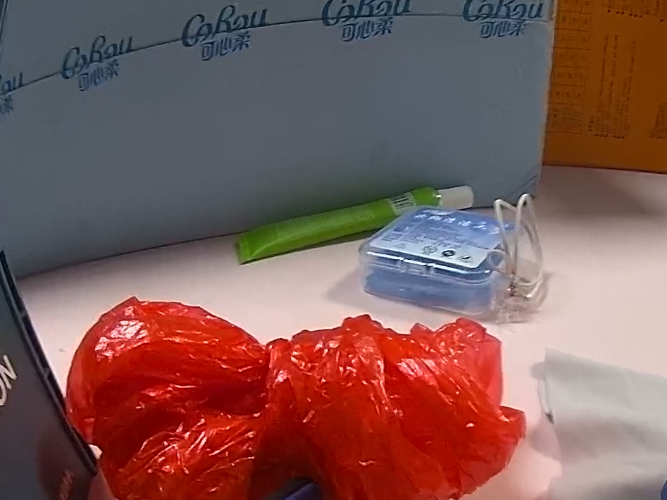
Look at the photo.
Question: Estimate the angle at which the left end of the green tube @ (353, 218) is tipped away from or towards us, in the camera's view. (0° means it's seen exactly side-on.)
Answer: towards us by 10 degrees

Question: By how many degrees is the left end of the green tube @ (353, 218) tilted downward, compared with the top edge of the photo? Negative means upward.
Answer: 16

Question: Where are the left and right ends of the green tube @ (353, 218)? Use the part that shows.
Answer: (237, 255) and (471, 188)

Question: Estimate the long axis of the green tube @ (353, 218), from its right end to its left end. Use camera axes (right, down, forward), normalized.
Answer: x=-0.95, y=0.28, z=-0.11

